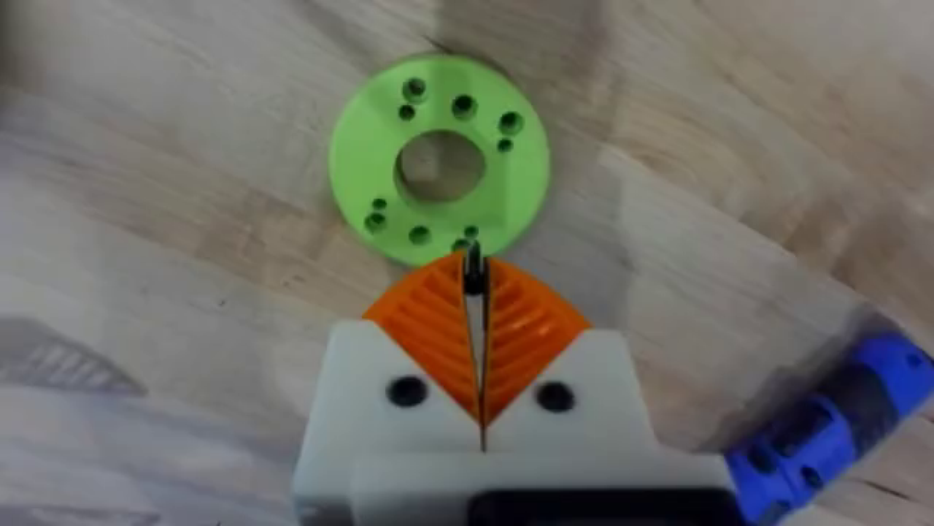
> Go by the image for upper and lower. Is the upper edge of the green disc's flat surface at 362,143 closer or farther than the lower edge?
Closer.
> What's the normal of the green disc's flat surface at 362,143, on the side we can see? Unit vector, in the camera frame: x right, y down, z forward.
x=0.05, y=0.50, z=-0.86
